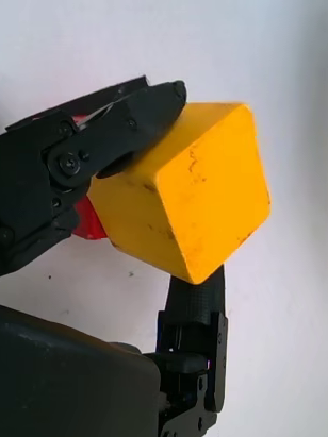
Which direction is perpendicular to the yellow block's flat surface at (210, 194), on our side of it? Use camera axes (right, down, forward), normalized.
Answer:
[0.74, 0.09, -0.67]
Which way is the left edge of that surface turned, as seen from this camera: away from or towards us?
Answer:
Towards us.
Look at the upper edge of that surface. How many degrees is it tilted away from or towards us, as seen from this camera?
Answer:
Towards us by 6 degrees.
